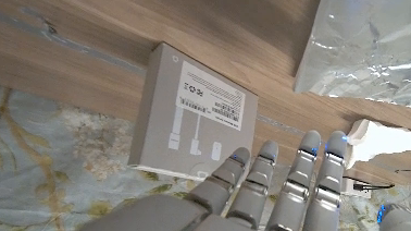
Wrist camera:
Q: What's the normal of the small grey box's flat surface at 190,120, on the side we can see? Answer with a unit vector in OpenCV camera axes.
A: [0.46, -0.19, -0.87]
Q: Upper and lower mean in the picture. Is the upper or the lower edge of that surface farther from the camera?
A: Upper.
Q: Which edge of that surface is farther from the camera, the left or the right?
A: Right.
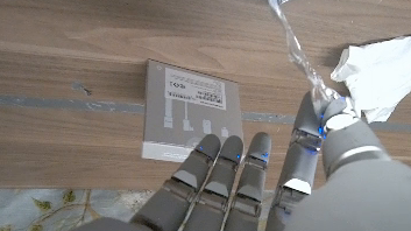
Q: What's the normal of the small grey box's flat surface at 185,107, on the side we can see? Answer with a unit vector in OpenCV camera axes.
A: [0.25, -0.61, -0.75]
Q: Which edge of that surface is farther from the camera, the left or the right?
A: Right.
